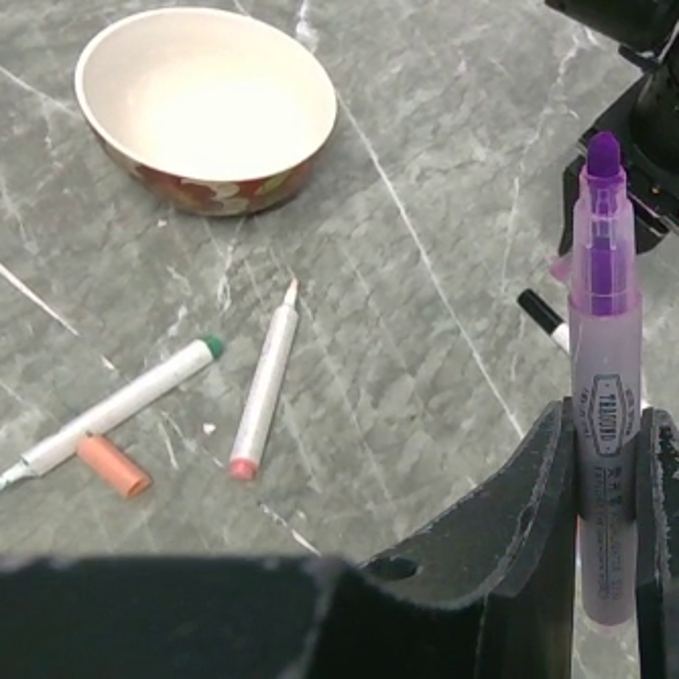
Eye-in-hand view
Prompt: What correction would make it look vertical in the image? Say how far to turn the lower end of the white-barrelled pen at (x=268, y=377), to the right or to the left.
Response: Turn it 16° right

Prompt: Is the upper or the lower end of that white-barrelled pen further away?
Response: Upper

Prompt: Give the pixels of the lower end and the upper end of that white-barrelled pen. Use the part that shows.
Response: (x=240, y=480) and (x=296, y=279)

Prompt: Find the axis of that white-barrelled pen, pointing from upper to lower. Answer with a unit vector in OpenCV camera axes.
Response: x=-0.18, y=0.84, z=-0.51

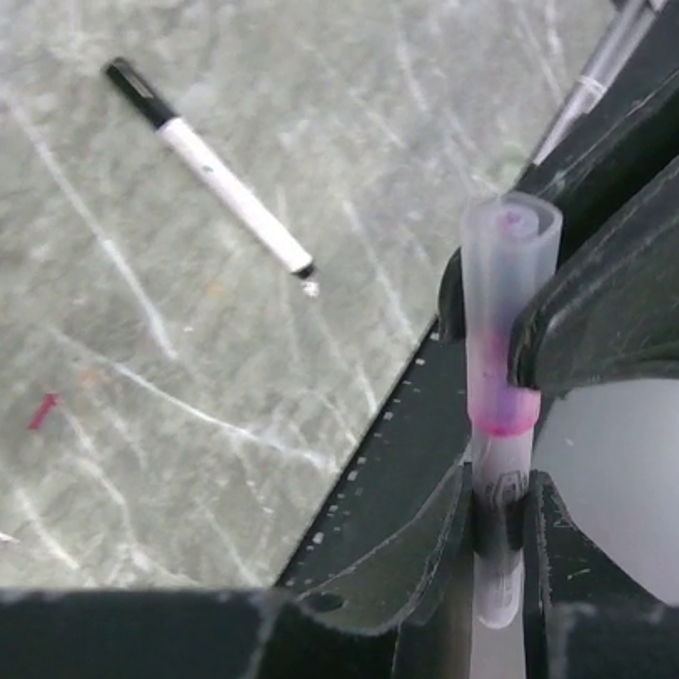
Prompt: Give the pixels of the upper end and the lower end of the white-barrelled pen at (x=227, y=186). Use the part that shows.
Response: (x=110, y=62) and (x=323, y=288)

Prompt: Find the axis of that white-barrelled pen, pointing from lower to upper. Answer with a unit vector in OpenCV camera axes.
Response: x=-0.65, y=-0.69, z=-0.31

